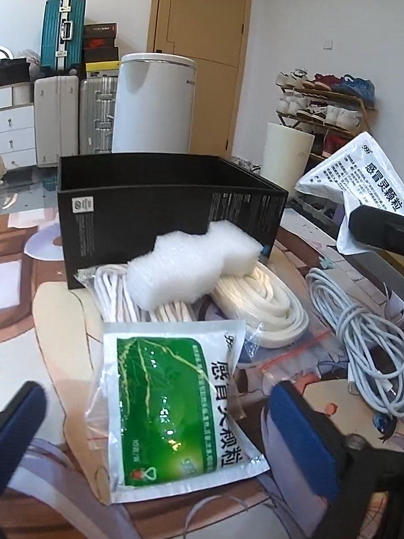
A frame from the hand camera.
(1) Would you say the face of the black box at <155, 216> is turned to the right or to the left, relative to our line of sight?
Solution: right
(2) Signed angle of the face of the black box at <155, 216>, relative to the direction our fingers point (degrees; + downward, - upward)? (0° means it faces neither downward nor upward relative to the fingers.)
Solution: 27
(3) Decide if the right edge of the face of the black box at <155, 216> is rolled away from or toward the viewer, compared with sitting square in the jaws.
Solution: away
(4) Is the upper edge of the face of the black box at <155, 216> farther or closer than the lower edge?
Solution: closer
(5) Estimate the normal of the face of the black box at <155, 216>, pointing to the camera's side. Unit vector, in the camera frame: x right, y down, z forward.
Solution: [0.42, 0.55, -0.72]
